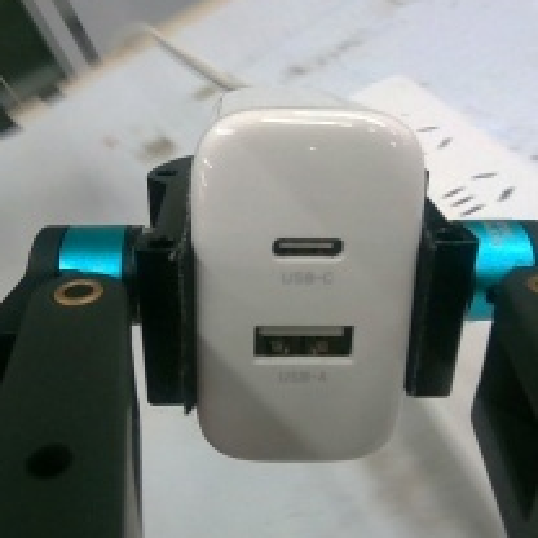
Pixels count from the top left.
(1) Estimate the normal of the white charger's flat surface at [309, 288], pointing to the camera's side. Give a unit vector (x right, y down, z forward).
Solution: x=0.01, y=0.30, z=-0.95
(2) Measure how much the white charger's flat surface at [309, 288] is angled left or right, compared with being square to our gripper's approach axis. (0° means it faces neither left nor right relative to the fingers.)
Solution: 3° left
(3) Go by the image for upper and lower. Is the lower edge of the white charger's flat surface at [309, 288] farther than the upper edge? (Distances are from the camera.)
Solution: yes
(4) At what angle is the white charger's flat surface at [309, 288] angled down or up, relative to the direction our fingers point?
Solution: 4° up
